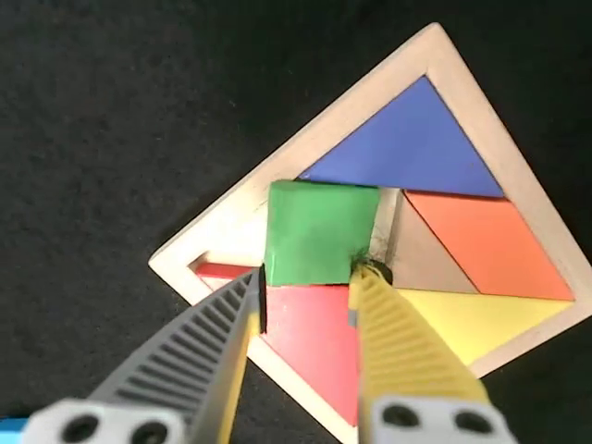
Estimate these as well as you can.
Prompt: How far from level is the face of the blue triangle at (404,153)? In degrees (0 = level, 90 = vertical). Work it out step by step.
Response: Normal (right, down, forward): (-0.01, 0.46, -0.89)
Up: (-0.01, 0.43, -0.90)
Result: 2 degrees

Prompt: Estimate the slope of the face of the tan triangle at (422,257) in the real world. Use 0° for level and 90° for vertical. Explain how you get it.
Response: Normal (right, down, forward): (-0.04, 0.46, -0.88)
Up: (-0.01, 0.43, -0.90)
Result: 3 degrees

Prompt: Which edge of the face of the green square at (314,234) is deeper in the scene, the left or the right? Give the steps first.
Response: Normal (right, down, forward): (0.26, 0.25, -0.93)
Result: right

